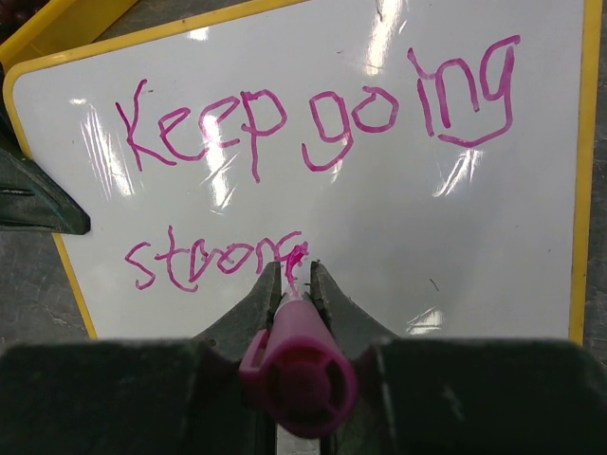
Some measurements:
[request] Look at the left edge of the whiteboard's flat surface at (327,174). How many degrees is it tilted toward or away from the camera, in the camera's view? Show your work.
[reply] Normal (right, down, forward): [-0.26, 0.24, -0.93]
Result: 12 degrees away from the camera
